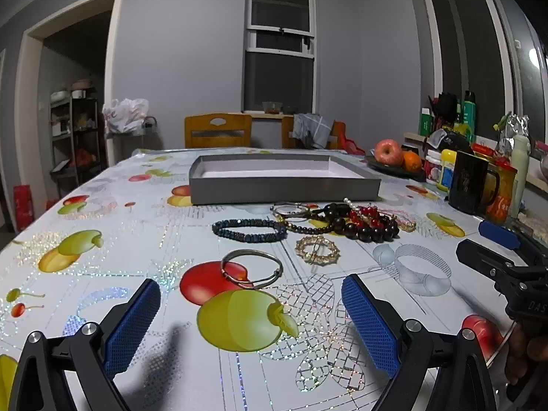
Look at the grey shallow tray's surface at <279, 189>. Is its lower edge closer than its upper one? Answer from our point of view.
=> No
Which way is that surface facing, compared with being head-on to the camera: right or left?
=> Right
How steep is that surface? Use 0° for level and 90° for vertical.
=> 87 deg
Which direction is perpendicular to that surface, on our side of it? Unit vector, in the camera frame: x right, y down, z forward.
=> [0.22, 0.41, -0.88]
